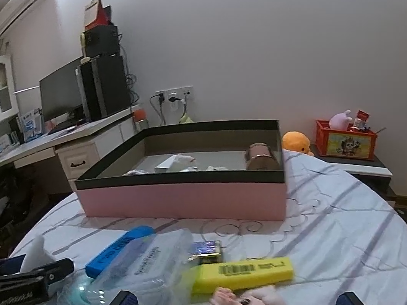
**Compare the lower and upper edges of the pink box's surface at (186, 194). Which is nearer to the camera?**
The upper edge

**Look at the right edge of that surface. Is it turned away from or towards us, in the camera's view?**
Towards us

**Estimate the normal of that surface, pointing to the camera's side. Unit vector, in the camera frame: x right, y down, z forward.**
[-0.25, 0.29, -0.92]

